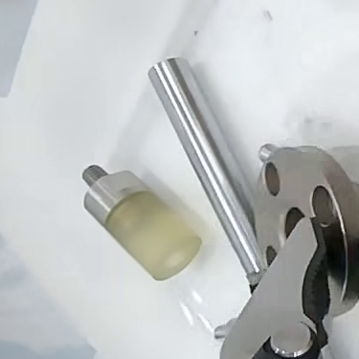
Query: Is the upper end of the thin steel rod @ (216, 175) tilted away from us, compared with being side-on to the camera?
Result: yes
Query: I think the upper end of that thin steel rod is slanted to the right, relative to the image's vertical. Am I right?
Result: no
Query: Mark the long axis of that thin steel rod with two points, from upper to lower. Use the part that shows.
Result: (164, 59) and (264, 280)
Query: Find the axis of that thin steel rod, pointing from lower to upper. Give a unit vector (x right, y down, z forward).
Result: x=-0.36, y=-0.90, z=0.22
